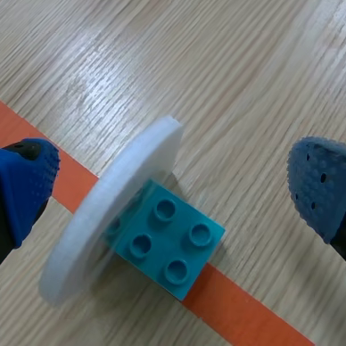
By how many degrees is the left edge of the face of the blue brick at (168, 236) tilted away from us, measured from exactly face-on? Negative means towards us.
-5
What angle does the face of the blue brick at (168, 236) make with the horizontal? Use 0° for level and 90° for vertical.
9°.
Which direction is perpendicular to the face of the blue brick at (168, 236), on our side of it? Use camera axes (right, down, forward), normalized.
[0.10, -0.11, -0.99]
